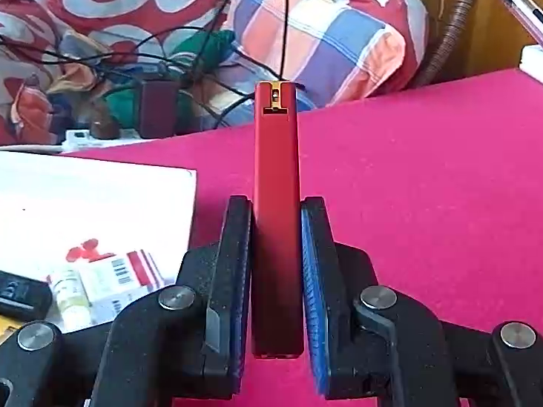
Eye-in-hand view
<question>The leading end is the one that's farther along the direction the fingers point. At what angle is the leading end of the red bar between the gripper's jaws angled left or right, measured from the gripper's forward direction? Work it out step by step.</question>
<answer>Ends: upper (x=278, y=80); lower (x=275, y=359)
Axis, lower to upper (right, down, forward): (0.02, -0.86, 0.50)
Fingers: (-0.01, -0.47, 0.88)
Result: Right by 1°.</answer>
